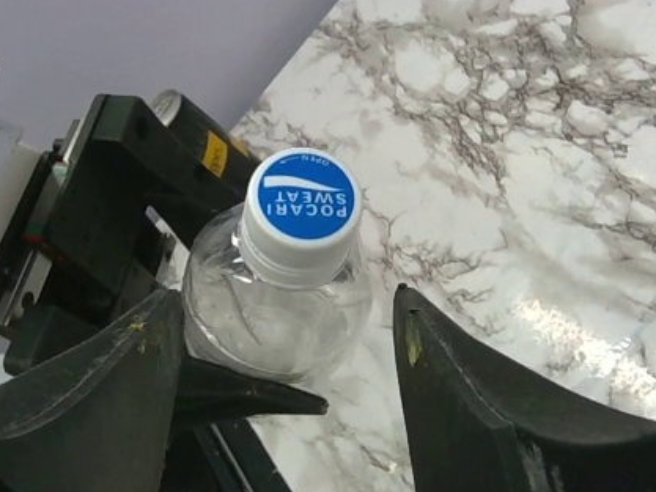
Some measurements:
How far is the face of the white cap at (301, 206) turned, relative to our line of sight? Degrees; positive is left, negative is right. -9
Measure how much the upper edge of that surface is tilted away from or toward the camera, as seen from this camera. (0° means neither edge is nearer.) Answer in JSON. {"direction": "away", "degrees": 26}
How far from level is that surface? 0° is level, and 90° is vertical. 45 degrees
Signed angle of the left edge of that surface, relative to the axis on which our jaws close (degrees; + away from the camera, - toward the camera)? -9
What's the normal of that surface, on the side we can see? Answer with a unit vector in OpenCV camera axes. [0.17, -0.37, -0.91]
